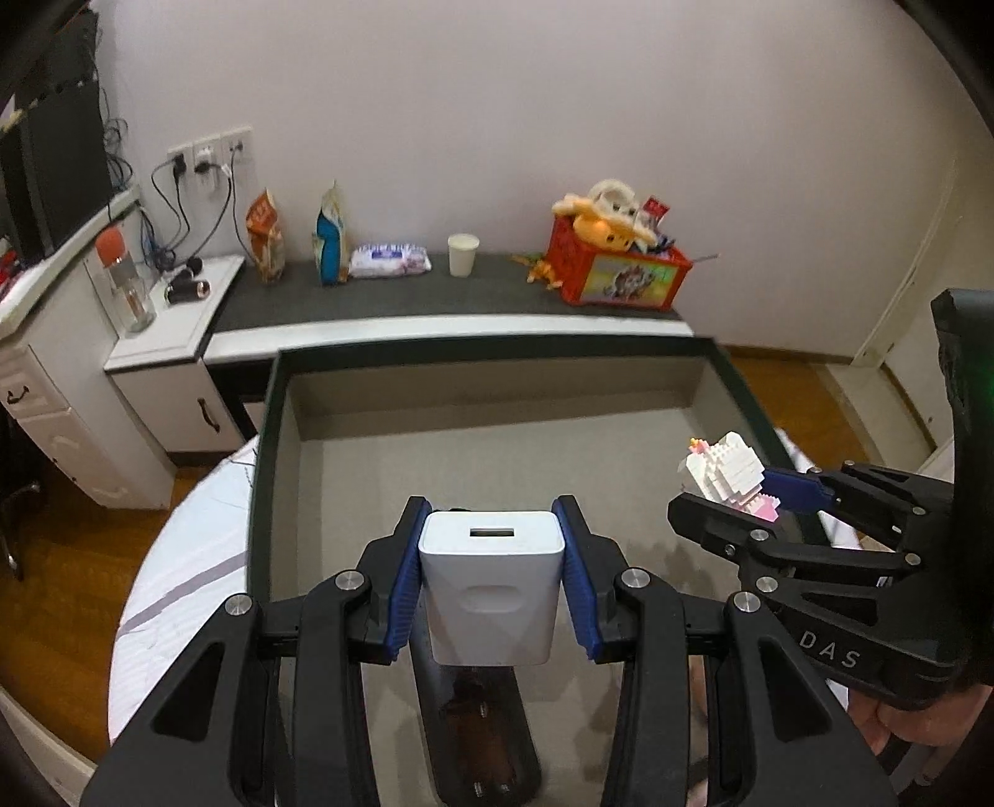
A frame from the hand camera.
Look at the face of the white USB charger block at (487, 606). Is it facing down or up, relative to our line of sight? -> down
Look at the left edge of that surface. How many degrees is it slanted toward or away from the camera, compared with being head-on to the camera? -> away by 5 degrees
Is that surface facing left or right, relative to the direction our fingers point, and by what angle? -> left by 4 degrees
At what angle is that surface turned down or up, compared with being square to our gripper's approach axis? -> down by 1 degree
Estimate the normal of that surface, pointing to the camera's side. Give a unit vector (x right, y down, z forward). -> [-0.04, 0.26, -0.96]
